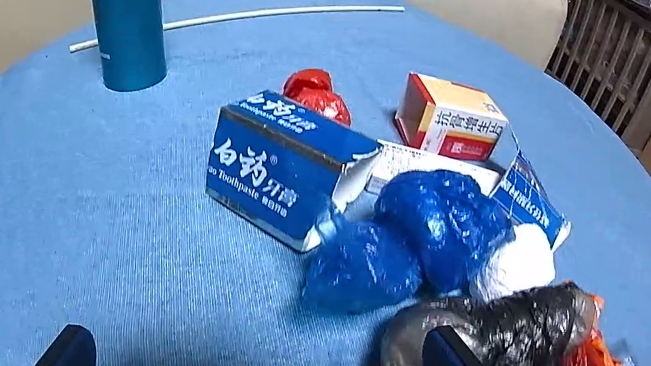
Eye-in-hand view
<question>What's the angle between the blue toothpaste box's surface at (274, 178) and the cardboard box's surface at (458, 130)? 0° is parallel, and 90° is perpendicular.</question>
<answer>48 degrees.</answer>
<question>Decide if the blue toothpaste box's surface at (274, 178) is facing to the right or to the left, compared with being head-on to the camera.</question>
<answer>Left.</answer>
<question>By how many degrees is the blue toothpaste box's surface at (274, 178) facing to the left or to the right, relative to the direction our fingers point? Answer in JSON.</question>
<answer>{"direction": "left", "degrees": 38}</answer>
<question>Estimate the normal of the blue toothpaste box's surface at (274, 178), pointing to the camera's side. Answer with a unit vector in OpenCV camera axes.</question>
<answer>[-0.46, 0.11, -0.88]</answer>
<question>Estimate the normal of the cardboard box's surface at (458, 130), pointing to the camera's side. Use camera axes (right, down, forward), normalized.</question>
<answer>[0.14, 0.63, -0.76]</answer>
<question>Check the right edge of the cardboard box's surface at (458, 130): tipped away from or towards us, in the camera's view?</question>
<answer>Away.</answer>
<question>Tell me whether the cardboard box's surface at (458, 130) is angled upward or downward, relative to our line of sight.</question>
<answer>Down.</answer>
